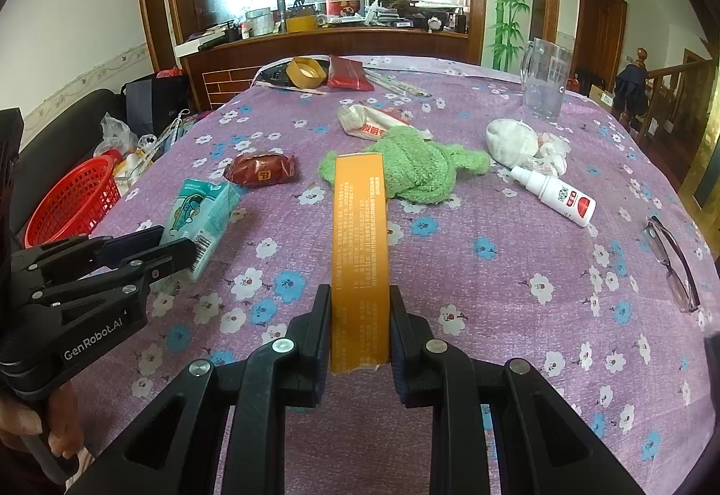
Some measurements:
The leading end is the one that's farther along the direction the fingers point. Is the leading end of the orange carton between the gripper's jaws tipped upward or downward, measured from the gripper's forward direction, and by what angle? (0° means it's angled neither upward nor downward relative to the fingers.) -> 49 degrees upward.
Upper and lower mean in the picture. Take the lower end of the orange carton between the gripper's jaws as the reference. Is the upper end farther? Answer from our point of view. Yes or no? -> Yes.
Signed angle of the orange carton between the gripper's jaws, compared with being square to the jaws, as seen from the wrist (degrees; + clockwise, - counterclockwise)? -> 0
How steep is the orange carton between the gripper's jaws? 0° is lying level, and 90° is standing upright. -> 19 degrees.
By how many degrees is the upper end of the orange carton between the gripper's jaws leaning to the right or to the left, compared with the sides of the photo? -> 0 degrees.
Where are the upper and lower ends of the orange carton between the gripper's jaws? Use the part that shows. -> (358,153) and (360,373)
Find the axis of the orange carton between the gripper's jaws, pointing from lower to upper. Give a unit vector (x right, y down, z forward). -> x=-0.01, y=-0.94, z=0.35
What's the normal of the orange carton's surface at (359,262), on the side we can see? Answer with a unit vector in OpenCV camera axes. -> x=-0.14, y=-0.35, z=-0.93
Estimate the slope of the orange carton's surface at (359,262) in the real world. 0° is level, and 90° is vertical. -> 20 degrees.
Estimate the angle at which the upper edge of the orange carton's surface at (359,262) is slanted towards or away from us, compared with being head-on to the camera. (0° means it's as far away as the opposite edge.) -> 17 degrees away from us.
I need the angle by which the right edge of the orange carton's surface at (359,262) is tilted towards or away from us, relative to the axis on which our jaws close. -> 9 degrees towards us.
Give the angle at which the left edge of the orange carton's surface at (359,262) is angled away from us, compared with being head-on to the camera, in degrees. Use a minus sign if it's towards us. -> 8
